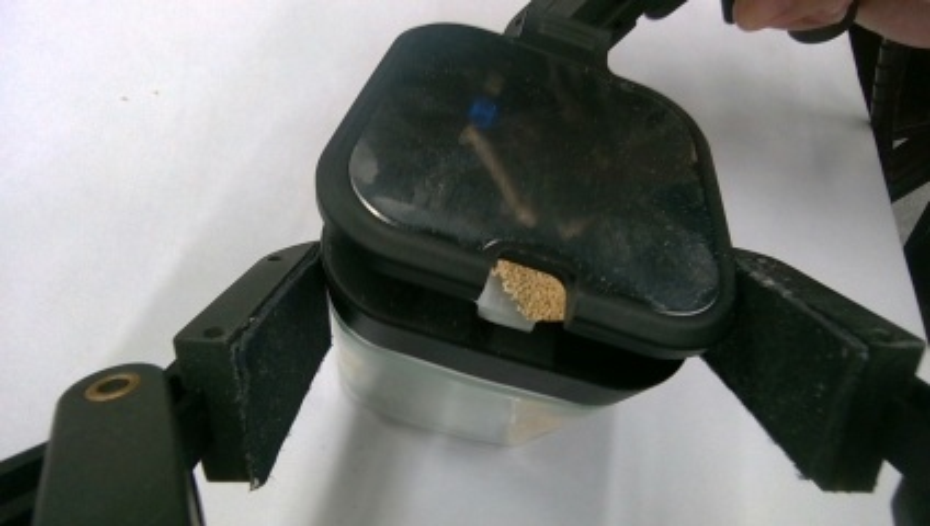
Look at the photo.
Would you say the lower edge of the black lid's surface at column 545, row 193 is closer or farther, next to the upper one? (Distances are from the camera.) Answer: closer
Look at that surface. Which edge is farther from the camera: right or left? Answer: the right edge
